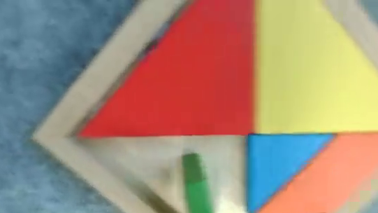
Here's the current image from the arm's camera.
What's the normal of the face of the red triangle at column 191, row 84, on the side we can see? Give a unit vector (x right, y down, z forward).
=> x=0.04, y=0.09, z=-1.00
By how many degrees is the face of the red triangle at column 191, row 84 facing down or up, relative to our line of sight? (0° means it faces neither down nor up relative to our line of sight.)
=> Down by 1 deg
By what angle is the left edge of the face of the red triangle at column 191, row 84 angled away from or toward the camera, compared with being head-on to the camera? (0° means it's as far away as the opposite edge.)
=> Toward by 3 deg
